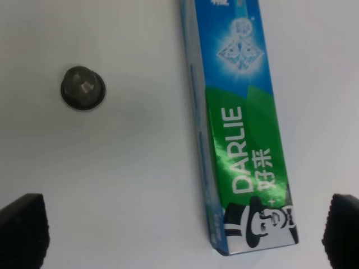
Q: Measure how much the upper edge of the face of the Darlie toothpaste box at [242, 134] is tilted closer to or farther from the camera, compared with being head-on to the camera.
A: 11 degrees farther from the camera
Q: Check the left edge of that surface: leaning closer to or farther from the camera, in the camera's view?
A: closer to the camera
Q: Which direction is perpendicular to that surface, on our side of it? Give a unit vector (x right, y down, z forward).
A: [0.16, -0.18, -0.97]
